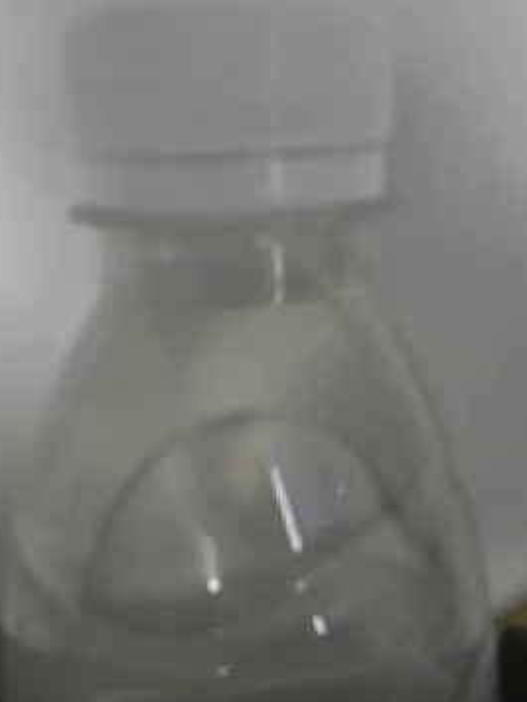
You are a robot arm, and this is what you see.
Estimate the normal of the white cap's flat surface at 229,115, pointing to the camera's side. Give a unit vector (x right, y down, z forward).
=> [0.14, 0.27, -0.95]
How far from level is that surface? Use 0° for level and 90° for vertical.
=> 1°.
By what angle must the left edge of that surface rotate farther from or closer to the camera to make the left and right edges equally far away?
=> Turn it farther from the camera by 6°.
